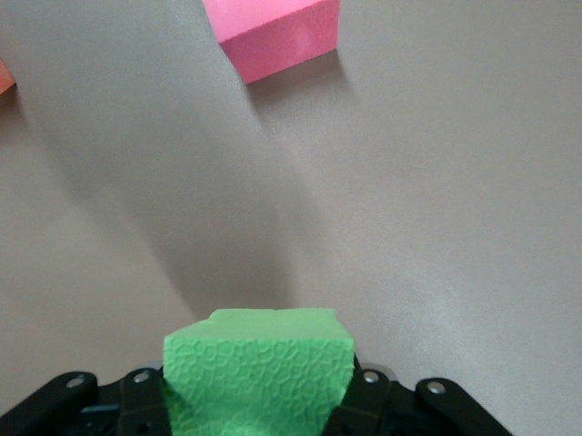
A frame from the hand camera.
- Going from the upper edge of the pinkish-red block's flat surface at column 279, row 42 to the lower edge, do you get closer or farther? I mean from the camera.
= farther
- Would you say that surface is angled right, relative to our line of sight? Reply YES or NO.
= YES
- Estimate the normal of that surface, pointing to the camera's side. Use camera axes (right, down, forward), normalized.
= x=0.32, y=0.95, z=0.02
